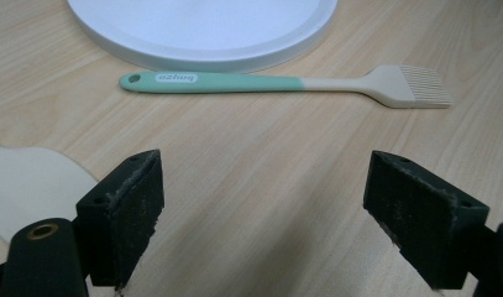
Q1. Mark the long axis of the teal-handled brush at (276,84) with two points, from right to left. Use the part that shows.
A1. (455,87) and (120,82)

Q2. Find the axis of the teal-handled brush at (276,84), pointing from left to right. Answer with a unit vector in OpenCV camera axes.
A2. x=0.99, y=-0.01, z=0.12

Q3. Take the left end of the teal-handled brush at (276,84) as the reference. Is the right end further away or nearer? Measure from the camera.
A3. Further away.

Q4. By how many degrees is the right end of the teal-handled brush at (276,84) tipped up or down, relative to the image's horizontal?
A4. 1° down.

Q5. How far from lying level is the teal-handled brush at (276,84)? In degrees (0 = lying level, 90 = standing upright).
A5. 0°.

